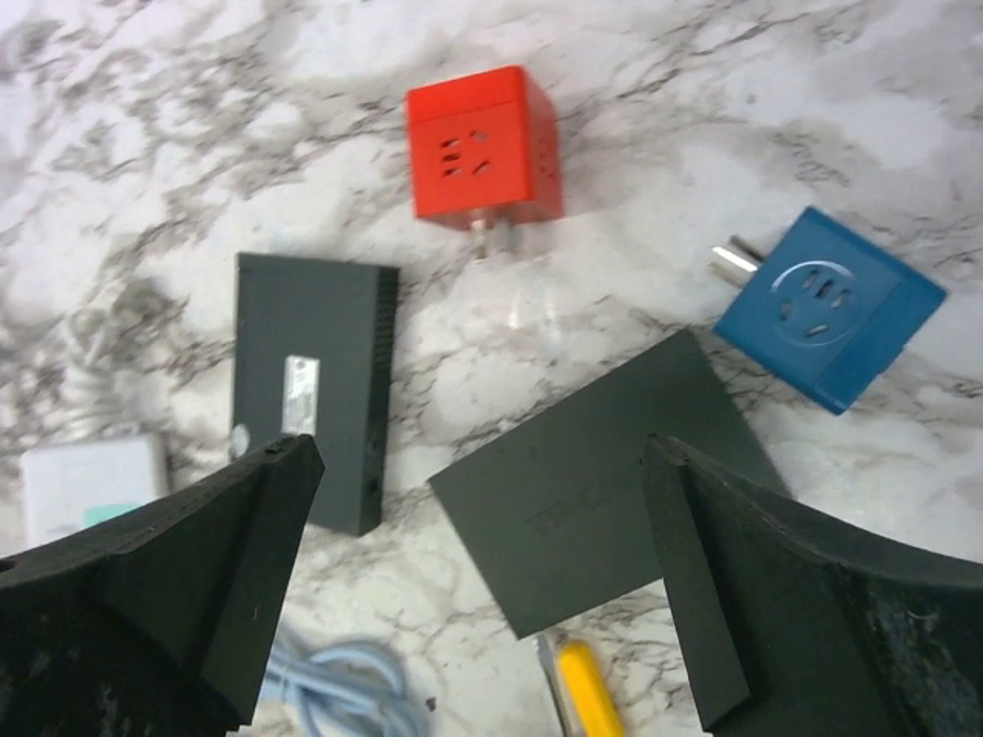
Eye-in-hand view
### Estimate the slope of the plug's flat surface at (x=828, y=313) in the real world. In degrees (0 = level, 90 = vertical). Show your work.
Normal (right, down, forward): [-0.35, 0.12, -0.93]
Up: [-0.35, 0.09, -0.93]
Result: 2 deg.

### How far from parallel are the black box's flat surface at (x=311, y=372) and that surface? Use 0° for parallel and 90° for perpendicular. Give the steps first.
Normal (right, down, forward): [-0.36, 0.08, -0.93]
Other normal: [-0.35, 0.12, -0.93]
Result: 2 deg.

